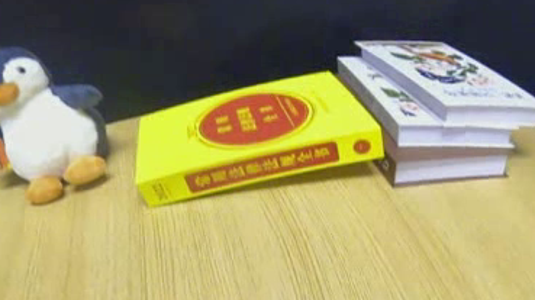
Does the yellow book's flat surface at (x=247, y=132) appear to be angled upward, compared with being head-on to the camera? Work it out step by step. Normal (right, down, forward): x=-0.22, y=-0.80, z=-0.55
Result: yes
